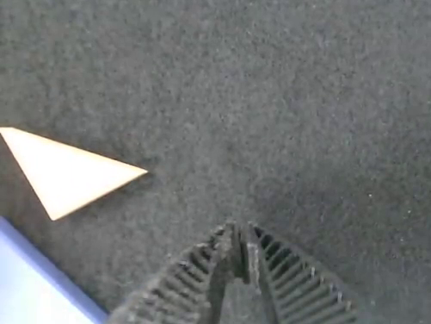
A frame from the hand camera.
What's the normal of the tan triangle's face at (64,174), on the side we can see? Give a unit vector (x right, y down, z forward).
(-0.13, 0.00, -0.99)
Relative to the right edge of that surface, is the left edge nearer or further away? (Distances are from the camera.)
Further away.
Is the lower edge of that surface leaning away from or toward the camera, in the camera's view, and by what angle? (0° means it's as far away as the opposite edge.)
2° away from the camera.
